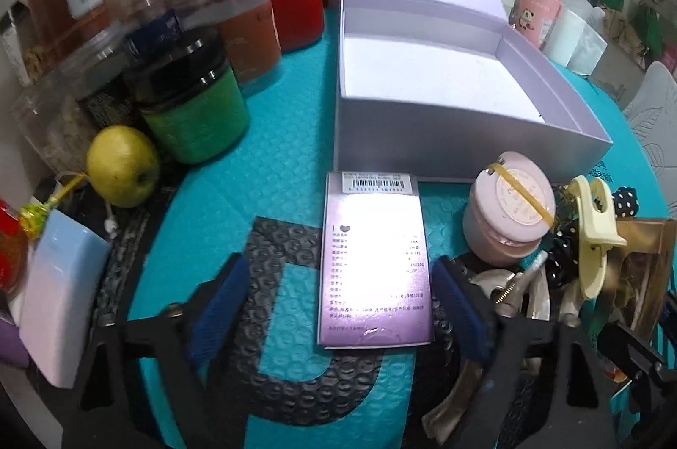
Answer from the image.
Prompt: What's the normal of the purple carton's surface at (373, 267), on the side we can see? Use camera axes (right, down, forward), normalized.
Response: (0.01, -0.43, -0.90)

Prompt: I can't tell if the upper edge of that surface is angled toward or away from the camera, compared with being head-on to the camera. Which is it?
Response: away

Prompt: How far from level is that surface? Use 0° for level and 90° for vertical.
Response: 1 degree

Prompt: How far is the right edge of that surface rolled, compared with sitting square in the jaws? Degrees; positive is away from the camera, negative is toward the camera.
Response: 0

